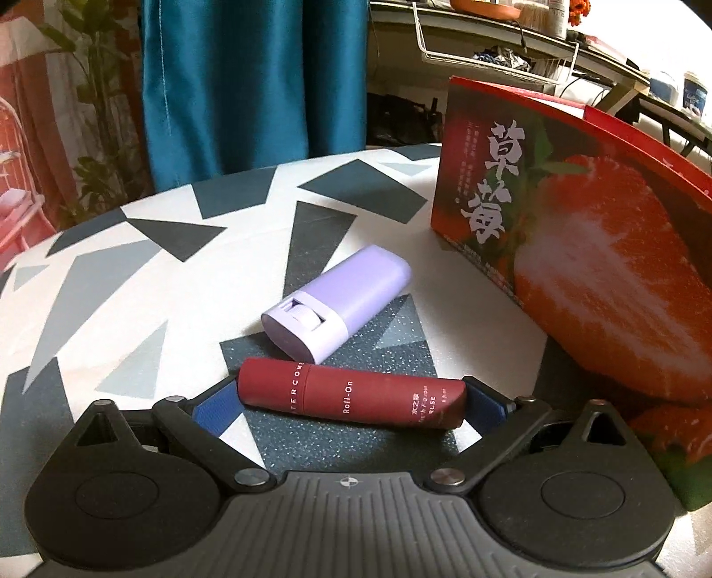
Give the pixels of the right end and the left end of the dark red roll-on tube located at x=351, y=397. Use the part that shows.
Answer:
x=465, y=407 and x=238, y=378
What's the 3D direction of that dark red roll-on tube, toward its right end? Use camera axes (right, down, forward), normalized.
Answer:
x=0.99, y=0.10, z=-0.08
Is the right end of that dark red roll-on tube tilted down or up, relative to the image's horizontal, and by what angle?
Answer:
7° down.
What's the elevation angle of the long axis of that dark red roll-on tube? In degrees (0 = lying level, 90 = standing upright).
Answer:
1°.
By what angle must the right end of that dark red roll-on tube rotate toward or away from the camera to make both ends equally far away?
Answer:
Turn it 4° away from the camera.
